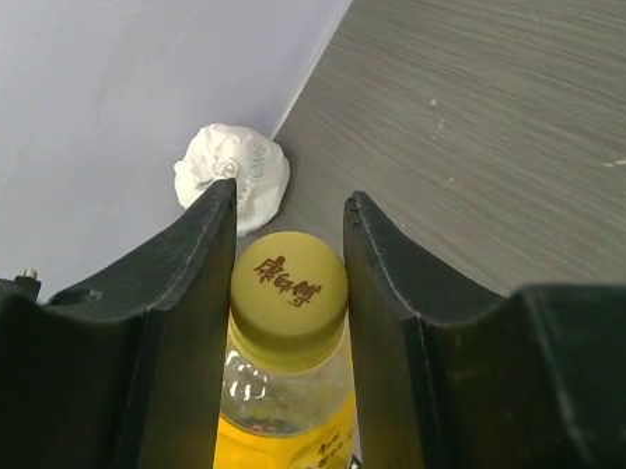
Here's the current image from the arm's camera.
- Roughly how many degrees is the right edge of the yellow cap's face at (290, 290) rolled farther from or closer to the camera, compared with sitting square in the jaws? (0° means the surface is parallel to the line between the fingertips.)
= 0°
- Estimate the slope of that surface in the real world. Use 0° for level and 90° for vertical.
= 46°
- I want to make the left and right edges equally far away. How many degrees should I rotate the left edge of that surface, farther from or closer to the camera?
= 0°
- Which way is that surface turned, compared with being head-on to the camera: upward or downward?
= up
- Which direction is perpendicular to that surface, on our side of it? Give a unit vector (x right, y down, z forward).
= [0.03, -0.54, -0.84]
